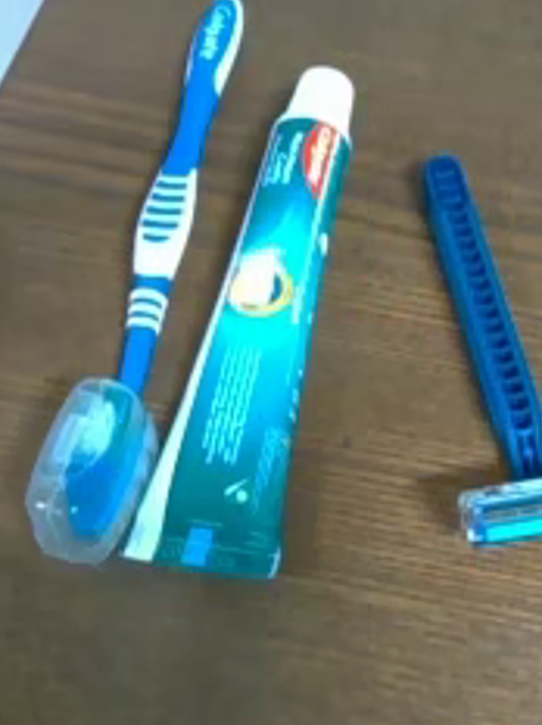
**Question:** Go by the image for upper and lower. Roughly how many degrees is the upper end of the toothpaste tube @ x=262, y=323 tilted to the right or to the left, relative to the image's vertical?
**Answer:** to the right by 15 deg

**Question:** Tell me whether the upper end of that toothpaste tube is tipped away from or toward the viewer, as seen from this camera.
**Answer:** away from the viewer

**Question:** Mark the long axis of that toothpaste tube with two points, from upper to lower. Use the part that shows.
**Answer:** x=331, y=68 and x=194, y=574

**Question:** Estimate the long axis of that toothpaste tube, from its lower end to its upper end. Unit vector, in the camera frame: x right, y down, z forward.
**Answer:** (0.23, -0.87, 0.44)

